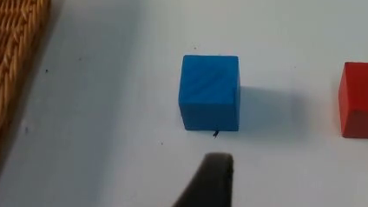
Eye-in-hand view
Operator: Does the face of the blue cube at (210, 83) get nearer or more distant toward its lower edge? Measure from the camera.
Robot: Nearer.
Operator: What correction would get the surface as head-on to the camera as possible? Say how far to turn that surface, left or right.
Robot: Turn it right by 5°.
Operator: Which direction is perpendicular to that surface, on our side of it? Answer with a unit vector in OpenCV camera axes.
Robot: (-0.11, -0.52, -0.85)
